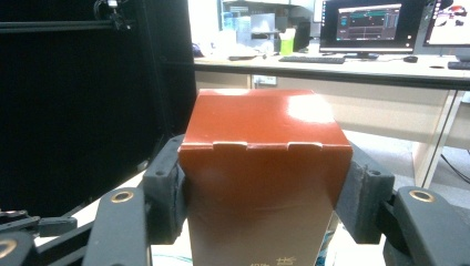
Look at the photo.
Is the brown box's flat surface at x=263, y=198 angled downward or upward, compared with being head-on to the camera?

Down.

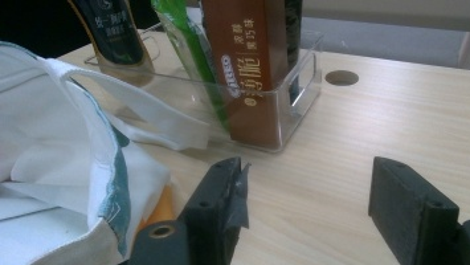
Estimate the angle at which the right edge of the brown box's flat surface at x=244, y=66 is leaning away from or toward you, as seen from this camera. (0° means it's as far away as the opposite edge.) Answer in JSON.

{"direction": "toward", "degrees": 25}

